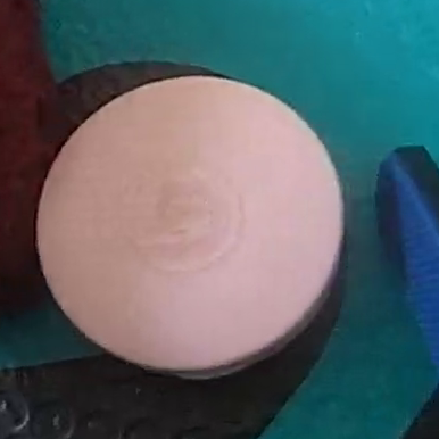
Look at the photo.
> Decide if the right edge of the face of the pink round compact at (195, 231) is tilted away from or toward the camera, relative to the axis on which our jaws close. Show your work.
Normal (right, down, forward): [-0.09, -0.18, -0.98]
Line between the fingertips: [1.00, -0.01, 0.07]
Result: toward the camera
